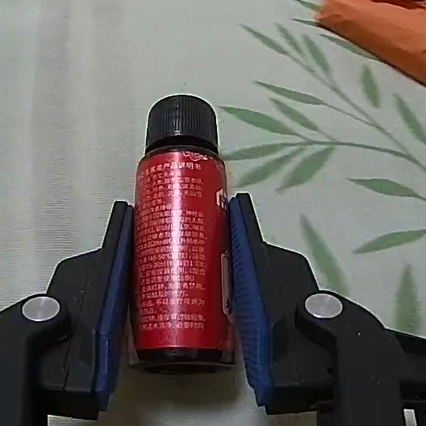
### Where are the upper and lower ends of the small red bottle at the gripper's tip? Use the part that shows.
x=177, y=95 and x=181, y=371

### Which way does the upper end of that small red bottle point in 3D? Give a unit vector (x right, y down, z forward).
(-0.05, -0.88, 0.48)

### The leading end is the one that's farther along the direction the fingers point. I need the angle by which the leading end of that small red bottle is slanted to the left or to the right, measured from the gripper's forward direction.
Left by 1 degree.

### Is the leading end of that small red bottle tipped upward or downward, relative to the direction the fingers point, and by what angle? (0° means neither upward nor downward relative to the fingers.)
Up by 32 degrees.

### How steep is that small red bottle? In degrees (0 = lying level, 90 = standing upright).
3 degrees.

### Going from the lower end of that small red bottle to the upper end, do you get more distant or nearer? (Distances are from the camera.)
More distant.

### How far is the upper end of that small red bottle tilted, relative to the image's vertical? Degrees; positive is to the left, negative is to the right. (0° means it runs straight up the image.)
1

